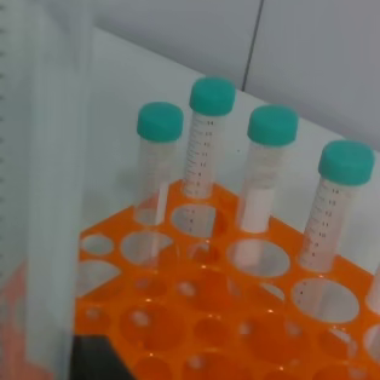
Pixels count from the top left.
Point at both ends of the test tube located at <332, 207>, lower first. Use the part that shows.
<311, 271> and <353, 141>
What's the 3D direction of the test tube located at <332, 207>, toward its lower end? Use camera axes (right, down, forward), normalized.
(-0.11, 0.75, 0.66)
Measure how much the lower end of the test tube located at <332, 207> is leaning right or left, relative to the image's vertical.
18 deg left
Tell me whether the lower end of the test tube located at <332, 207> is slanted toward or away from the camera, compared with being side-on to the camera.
away from the camera
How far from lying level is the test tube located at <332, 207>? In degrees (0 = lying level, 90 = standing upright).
85 deg
